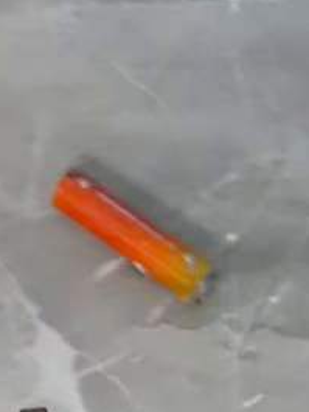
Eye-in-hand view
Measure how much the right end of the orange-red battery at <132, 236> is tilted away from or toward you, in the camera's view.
Toward by 18°
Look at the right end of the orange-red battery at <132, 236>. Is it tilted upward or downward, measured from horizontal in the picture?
Down
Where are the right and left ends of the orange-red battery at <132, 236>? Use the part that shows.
<205, 289> and <59, 183>
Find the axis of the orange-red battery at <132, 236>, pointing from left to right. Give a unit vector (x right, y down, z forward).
[0.80, 0.53, -0.30]
